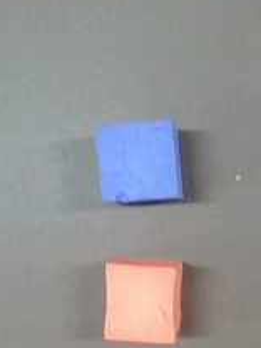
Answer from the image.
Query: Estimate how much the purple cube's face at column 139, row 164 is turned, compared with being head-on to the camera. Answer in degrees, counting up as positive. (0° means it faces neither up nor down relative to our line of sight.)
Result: 5
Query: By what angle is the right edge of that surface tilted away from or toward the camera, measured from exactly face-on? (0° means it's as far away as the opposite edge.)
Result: 5° toward the camera
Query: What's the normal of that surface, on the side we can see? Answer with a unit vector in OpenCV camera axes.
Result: x=-0.09, y=-0.07, z=-0.99
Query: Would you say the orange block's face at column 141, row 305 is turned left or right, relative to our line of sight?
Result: left
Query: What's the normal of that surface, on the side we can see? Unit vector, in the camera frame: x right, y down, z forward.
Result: x=-0.18, y=-0.06, z=-0.98
